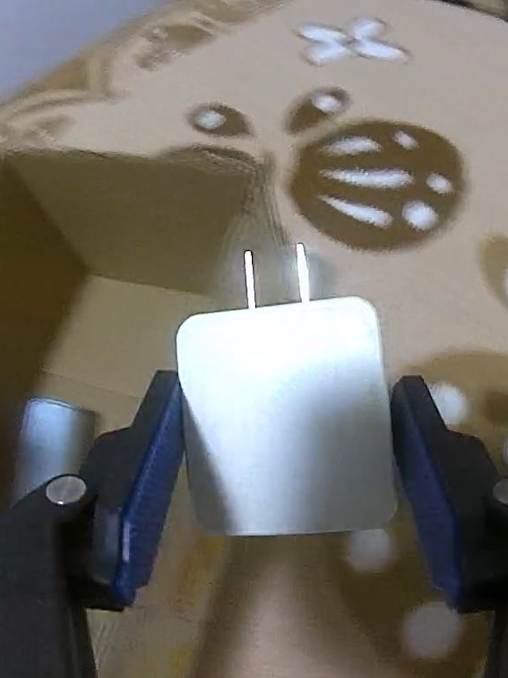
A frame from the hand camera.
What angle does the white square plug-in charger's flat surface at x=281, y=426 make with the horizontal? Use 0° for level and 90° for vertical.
24 deg
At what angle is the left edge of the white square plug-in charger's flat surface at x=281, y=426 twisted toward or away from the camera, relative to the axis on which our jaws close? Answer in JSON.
{"direction": "away", "degrees": 8}
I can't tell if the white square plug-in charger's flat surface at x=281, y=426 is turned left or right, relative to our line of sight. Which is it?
left
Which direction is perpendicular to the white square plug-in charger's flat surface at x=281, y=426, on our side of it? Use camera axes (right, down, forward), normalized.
[-0.20, -0.07, -0.98]
